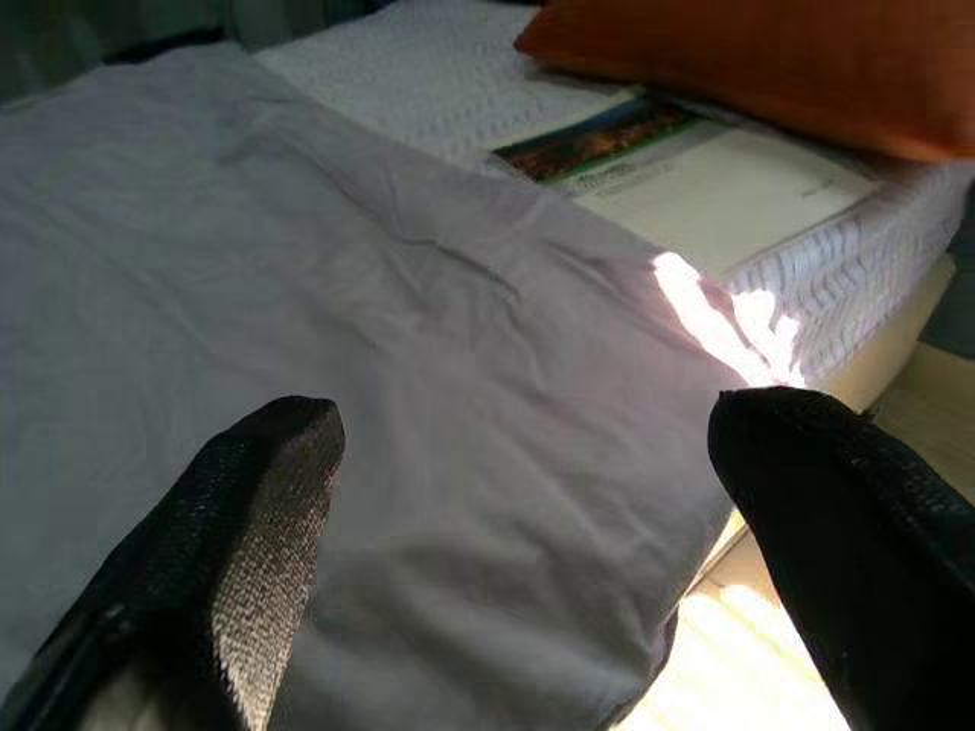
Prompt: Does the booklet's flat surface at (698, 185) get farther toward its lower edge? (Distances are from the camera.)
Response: no

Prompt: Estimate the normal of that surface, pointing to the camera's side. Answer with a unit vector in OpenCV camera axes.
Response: (-0.13, -0.71, -0.69)

